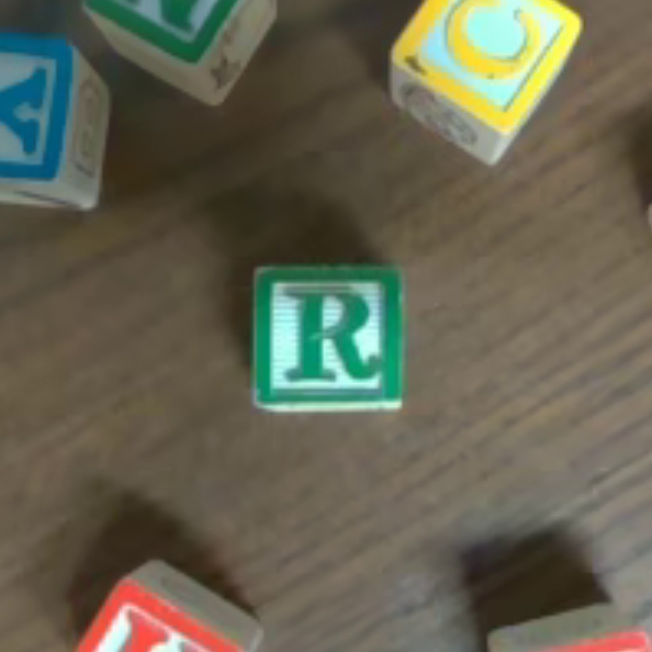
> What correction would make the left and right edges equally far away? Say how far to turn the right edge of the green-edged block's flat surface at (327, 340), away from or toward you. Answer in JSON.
{"turn": "away", "degrees": 3}
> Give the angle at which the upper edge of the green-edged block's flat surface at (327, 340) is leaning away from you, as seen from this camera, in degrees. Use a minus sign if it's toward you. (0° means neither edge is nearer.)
4
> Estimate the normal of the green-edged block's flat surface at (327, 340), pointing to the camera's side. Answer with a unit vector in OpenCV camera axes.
[-0.05, -0.08, -1.00]
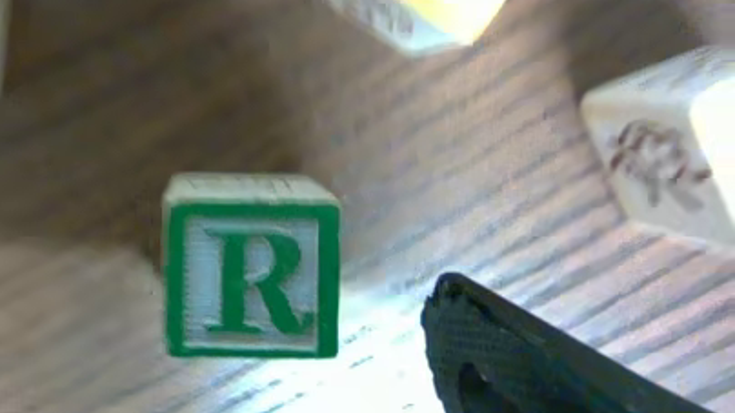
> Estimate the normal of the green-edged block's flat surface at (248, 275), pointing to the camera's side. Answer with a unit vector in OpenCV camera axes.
[0.26, 0.17, -0.95]
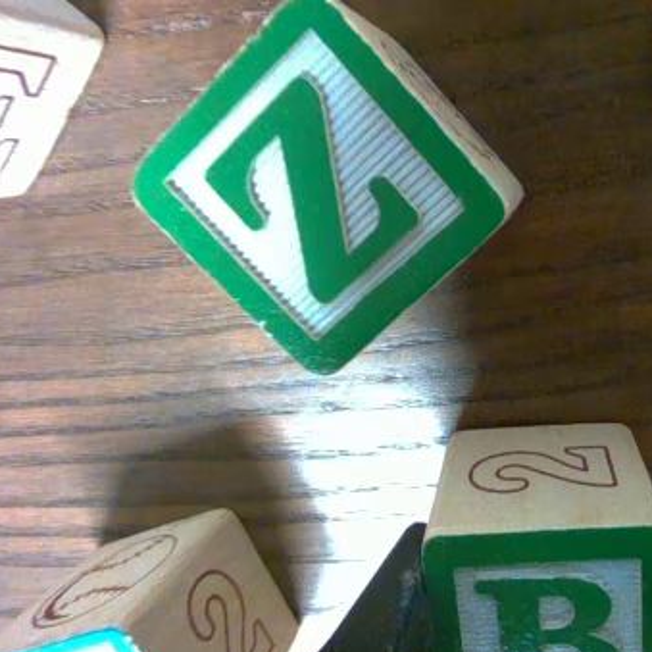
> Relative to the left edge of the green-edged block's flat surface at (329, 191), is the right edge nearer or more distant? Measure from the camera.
Nearer
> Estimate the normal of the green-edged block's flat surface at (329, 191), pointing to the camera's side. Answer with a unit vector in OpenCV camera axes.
[-0.34, 0.26, -0.90]
